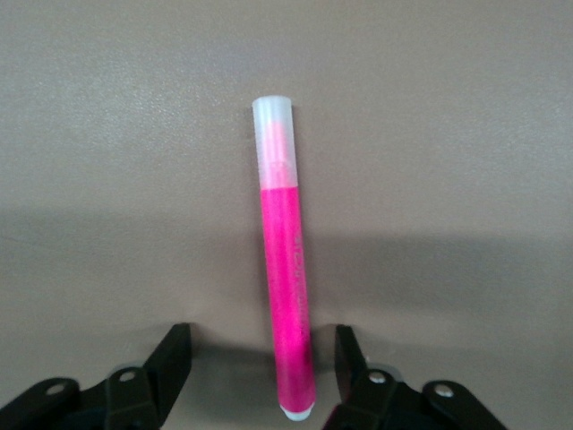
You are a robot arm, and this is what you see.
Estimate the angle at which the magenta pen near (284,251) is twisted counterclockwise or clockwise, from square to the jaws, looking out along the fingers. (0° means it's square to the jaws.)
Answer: Counterclockwise by 4 degrees.
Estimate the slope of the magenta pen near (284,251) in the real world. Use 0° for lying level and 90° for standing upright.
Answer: 2 degrees.
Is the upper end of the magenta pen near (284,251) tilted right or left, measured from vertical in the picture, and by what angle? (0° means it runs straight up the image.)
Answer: Left by 5 degrees.
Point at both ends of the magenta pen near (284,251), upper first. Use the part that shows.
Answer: (271,96) and (299,420)
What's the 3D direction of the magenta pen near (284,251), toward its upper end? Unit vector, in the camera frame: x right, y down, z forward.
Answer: (-0.08, -1.00, -0.04)
